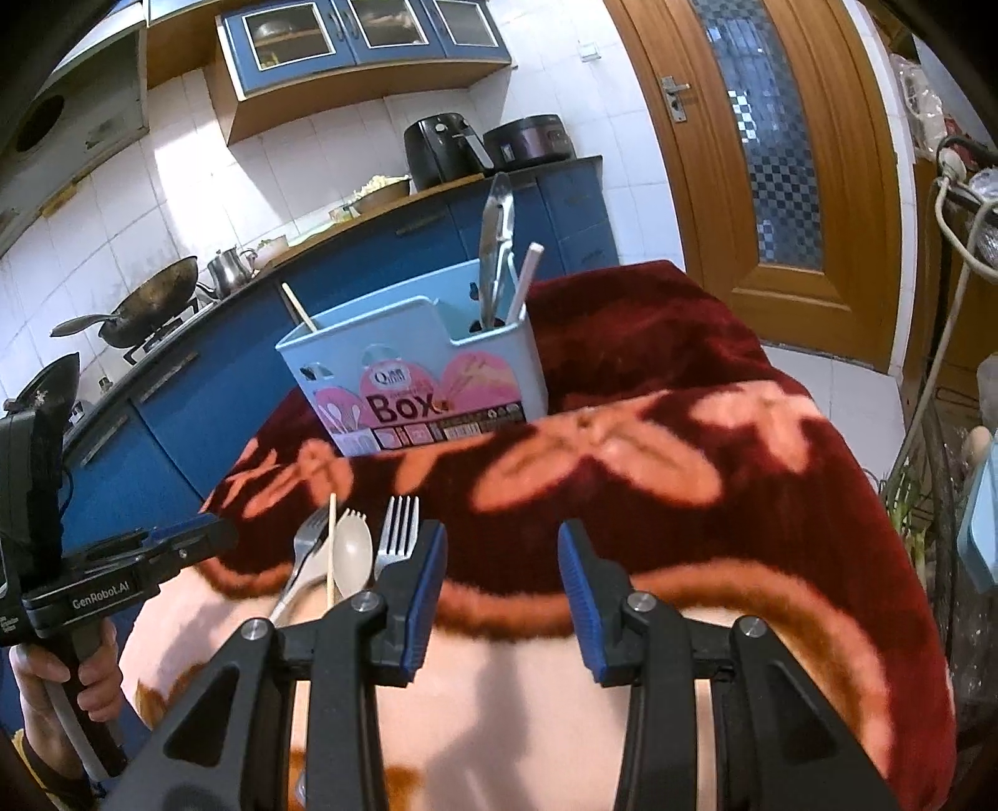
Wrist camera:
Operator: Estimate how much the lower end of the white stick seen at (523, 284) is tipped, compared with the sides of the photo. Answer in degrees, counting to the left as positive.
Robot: 18
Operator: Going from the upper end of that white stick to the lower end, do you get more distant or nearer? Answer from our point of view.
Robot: more distant
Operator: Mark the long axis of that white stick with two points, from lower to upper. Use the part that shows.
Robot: (510, 325) and (537, 243)
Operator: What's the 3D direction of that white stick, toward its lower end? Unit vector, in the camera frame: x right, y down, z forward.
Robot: (-0.19, 0.49, 0.85)
